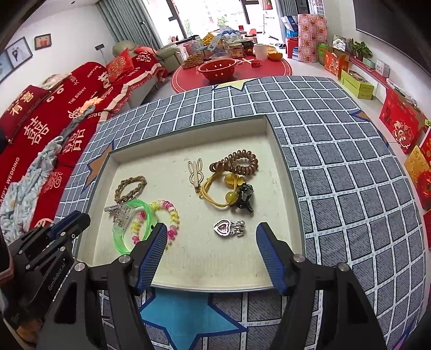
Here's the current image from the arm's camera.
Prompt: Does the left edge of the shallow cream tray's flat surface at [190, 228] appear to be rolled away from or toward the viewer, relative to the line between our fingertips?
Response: away

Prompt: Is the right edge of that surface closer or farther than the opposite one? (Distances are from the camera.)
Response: closer

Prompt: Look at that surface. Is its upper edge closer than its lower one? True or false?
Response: false

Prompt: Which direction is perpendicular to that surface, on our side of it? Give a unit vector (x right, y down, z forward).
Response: [-0.23, -0.56, -0.80]

